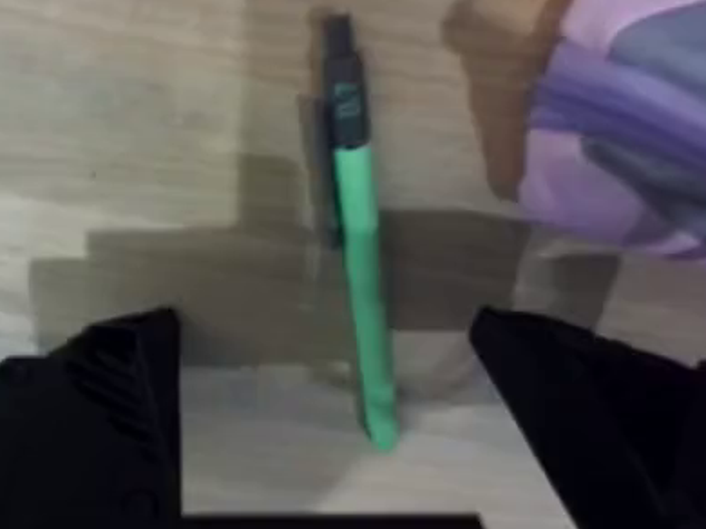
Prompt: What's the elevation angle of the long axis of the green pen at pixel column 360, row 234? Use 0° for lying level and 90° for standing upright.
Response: 1 degree.

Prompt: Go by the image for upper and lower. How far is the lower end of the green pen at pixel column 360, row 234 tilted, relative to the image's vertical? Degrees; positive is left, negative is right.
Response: -7

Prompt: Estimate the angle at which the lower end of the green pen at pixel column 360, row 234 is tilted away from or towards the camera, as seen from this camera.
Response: Away by 32 degrees.

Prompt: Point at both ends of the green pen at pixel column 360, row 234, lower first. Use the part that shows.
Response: column 385, row 448 and column 334, row 14

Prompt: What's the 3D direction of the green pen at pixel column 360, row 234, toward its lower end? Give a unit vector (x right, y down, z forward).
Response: (0.11, 0.85, 0.51)

